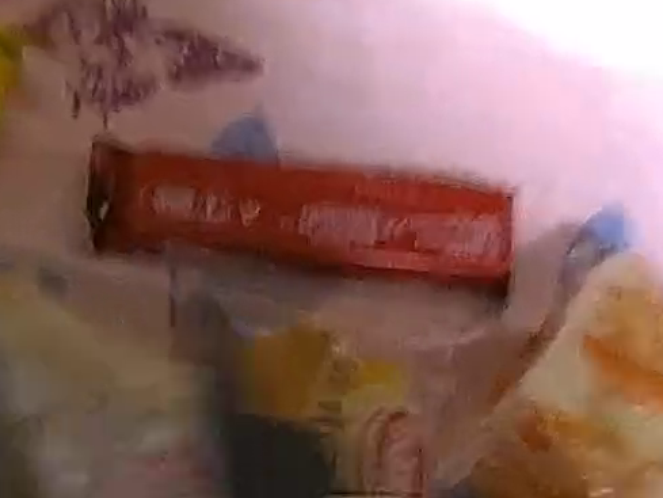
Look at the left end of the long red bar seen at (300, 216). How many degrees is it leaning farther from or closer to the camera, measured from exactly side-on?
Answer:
Closer by 4 degrees.
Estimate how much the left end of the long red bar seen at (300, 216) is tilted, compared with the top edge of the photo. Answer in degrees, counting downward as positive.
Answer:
-7
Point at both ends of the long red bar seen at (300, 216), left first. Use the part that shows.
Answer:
(85, 190) and (514, 239)
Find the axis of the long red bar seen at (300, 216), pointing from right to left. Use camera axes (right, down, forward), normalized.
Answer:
(-0.99, -0.12, -0.10)
